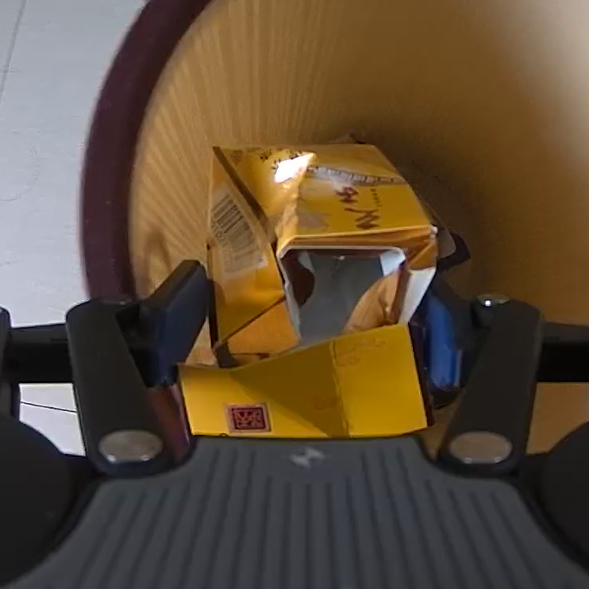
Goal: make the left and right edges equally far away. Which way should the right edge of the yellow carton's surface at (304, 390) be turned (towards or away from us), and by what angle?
turn it 7° away from us
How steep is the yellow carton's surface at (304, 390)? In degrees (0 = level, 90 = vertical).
14°
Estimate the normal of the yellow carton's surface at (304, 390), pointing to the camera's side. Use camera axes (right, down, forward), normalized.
(-0.15, -0.18, -0.97)
